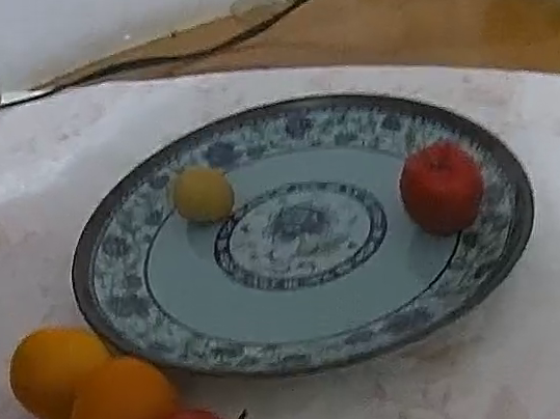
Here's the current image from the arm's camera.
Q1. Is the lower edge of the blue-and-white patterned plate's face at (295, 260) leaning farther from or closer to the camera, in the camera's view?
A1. Closer.

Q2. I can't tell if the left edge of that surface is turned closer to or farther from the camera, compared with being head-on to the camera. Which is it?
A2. Farther.

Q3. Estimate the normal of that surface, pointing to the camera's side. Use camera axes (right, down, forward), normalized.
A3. [-0.21, -0.80, -0.56]

